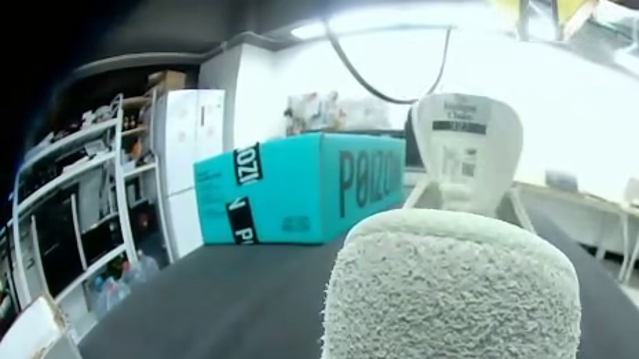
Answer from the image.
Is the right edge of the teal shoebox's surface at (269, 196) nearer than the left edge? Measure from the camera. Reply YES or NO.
YES

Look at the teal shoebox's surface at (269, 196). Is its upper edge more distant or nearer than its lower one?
Nearer

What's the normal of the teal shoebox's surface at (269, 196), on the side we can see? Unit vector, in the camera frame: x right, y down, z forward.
(-0.50, 0.12, -0.86)

